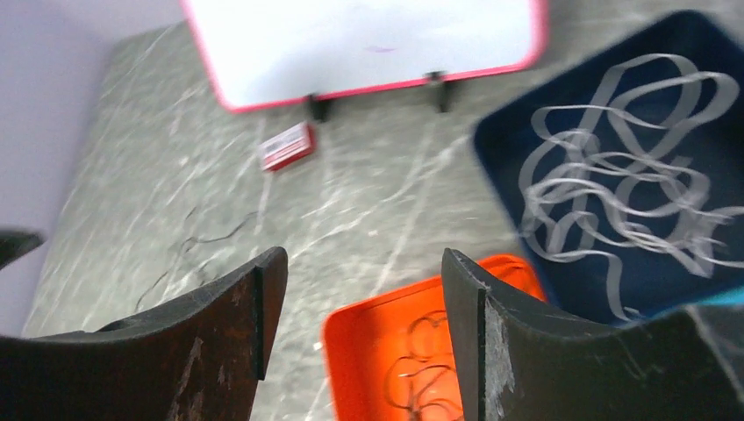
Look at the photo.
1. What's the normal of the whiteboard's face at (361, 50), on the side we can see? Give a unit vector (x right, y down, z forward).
x=-0.48, y=0.46, z=-0.75
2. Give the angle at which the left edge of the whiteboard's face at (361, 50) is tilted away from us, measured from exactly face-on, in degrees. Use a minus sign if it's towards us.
31
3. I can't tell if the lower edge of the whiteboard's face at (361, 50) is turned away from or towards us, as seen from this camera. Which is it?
away
